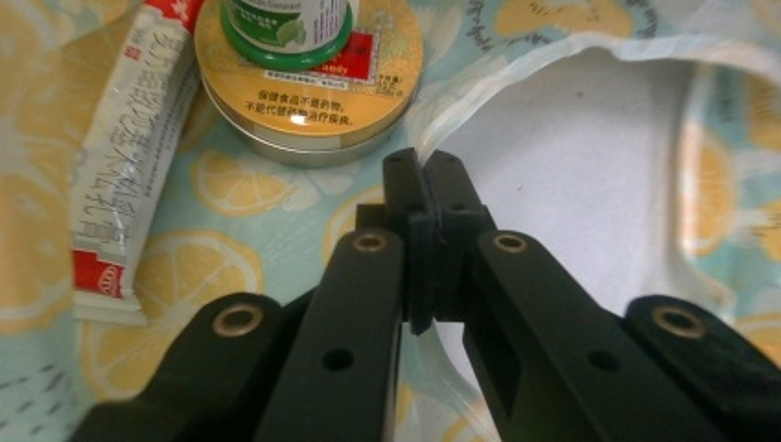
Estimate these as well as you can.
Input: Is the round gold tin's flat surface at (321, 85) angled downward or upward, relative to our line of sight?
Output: Upward.
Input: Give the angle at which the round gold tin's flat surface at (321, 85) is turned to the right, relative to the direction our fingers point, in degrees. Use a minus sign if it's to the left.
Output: 11
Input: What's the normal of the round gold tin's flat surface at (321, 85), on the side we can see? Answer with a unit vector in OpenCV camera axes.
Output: x=0.15, y=-0.28, z=-0.95
